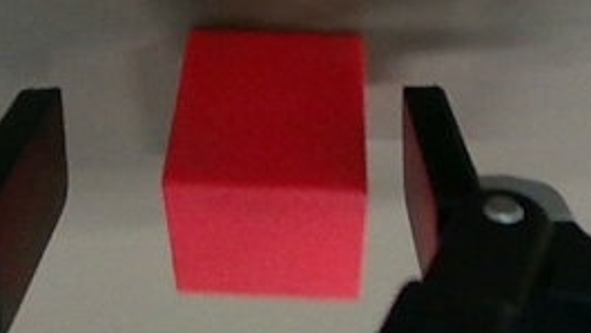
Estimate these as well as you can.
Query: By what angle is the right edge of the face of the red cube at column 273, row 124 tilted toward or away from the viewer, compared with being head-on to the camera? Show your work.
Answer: Normal (right, down, forward): x=0.00, y=-0.51, z=-0.86
Result: toward by 1 degree
